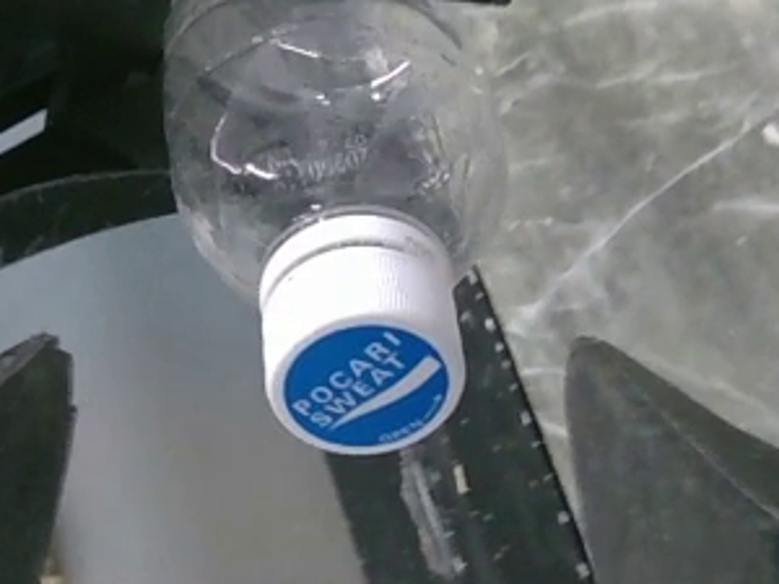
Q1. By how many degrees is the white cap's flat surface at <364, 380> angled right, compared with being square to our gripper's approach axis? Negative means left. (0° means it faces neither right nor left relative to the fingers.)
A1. 3

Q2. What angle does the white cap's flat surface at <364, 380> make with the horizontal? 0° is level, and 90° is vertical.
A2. 54°

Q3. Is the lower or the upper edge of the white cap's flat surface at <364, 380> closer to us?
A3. upper

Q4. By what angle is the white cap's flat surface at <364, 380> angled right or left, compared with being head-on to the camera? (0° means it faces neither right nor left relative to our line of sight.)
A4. right by 3°

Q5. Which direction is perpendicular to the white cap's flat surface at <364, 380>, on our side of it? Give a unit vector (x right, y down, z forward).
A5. x=0.06, y=0.53, z=-0.85

